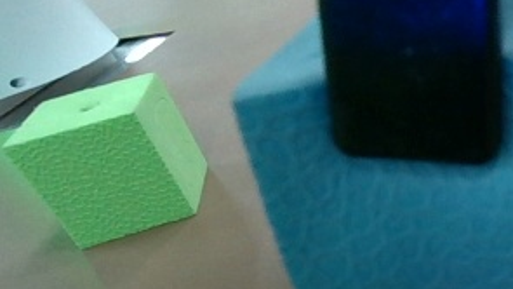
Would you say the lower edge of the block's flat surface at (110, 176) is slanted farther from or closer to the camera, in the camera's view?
Farther

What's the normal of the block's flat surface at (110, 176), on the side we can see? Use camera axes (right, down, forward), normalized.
(-0.01, 0.45, -0.89)

